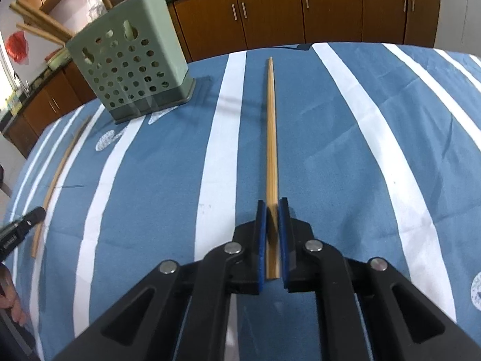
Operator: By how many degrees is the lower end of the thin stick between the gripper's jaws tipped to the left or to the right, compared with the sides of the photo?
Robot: To the right by 1 deg.
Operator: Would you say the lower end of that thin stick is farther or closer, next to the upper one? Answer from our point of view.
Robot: Closer.
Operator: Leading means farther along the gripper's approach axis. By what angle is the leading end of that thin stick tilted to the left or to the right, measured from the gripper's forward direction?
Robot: To the left by 1 deg.
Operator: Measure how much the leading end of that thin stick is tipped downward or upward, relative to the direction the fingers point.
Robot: Upward by 34 deg.
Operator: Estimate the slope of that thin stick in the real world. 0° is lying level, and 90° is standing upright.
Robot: 1 deg.
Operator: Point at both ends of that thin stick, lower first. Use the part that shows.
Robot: (273, 278) and (270, 57)
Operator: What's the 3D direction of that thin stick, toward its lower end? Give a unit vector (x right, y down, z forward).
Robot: [-0.08, 0.83, -0.55]
